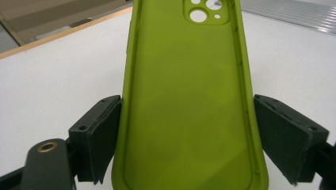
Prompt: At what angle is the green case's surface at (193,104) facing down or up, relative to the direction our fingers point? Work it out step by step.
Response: Normal (right, down, forward): [-0.02, -0.34, -0.94]
Fingers: [0.00, -0.30, 0.95]
Result: Up by 38 deg.

